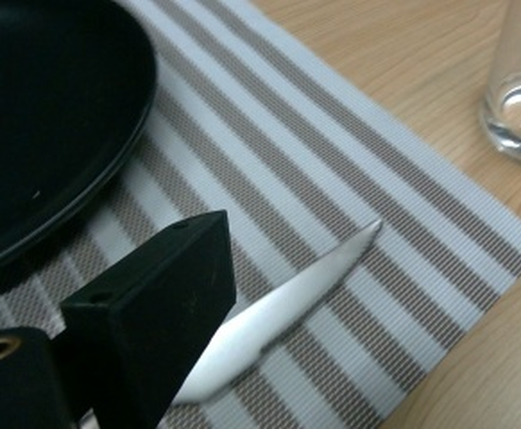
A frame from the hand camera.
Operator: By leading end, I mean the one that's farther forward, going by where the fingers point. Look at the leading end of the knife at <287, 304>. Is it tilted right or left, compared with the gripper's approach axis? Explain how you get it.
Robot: Ends: right <383, 223>; left <171, 401>
Axis, left to right (right, down, forward): [0.79, -0.58, 0.18]
Fingers: [0.28, -0.30, 0.91]
Result: Right.
